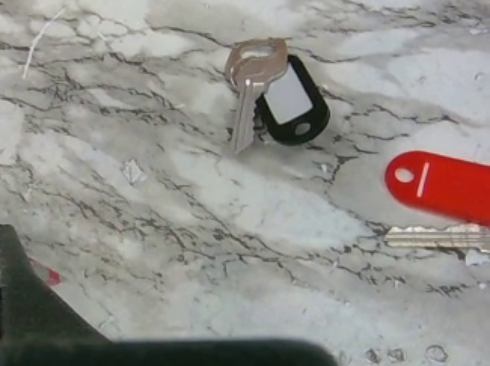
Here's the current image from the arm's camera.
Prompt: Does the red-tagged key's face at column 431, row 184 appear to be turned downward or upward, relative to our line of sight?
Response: upward

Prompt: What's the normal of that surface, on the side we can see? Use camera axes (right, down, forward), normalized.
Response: x=-0.05, y=-0.38, z=-0.92

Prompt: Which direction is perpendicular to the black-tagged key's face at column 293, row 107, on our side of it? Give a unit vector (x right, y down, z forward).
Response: x=-0.41, y=-0.53, z=-0.75

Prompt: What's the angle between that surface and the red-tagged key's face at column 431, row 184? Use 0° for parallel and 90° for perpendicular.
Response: 25°

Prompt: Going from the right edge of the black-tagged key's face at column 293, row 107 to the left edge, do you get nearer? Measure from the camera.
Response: no

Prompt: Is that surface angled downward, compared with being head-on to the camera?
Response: no

